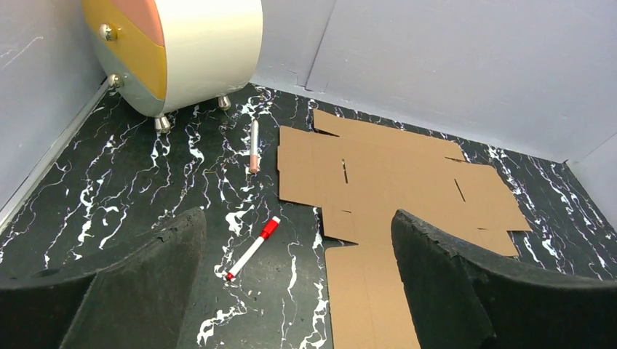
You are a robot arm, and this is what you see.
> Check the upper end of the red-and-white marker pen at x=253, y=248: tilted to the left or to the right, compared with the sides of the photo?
To the right.
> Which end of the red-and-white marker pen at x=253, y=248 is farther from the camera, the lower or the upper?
The upper end.
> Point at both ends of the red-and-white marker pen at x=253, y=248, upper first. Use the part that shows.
x=278, y=218 and x=227, y=279
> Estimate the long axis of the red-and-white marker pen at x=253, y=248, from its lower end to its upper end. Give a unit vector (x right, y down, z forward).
(0.49, -0.57, 0.66)
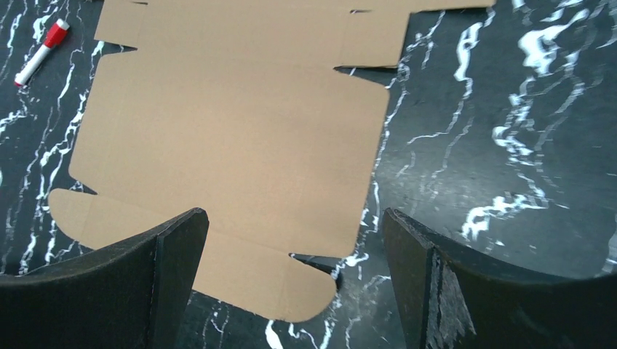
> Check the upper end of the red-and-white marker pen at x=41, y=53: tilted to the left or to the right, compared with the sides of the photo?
To the right.
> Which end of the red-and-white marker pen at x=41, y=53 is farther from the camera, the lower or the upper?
The lower end.
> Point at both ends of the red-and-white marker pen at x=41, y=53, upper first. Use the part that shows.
x=66, y=22 and x=16, y=85
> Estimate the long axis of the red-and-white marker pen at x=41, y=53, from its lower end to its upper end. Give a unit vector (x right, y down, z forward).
(0.70, -0.70, -0.14)
